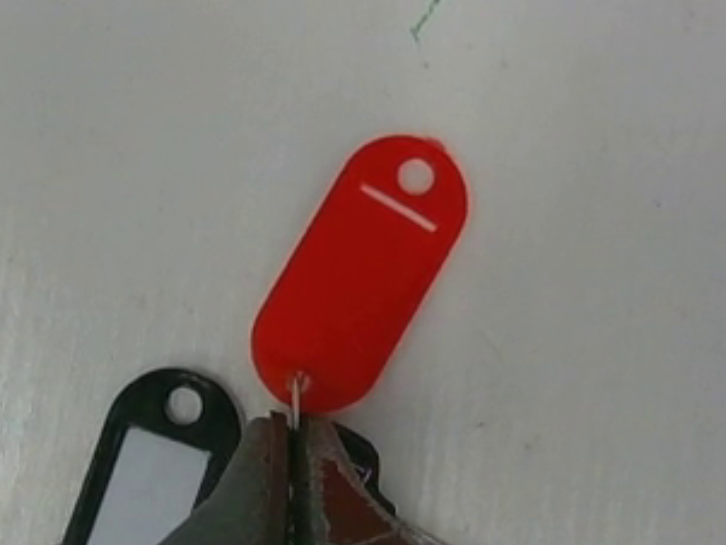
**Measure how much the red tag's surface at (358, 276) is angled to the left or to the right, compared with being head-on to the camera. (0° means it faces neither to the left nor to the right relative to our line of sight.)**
6 degrees right.

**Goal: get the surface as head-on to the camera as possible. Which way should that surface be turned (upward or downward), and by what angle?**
Turn it 4 degrees down.

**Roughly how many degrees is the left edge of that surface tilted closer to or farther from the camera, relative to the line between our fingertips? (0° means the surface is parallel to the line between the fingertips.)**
3 degrees closer.

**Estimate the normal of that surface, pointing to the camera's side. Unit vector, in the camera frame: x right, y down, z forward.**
x=0.12, y=-0.07, z=-0.99

